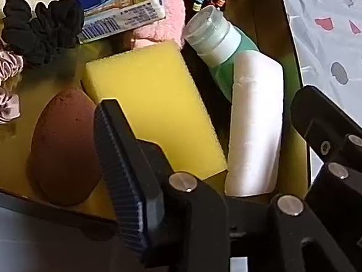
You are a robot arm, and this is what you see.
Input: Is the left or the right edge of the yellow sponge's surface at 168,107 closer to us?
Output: Left.
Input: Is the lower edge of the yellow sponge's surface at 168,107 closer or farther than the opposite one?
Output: Closer.
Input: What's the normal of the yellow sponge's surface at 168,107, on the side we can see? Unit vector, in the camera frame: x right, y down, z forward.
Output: (0.36, -0.23, -0.90)
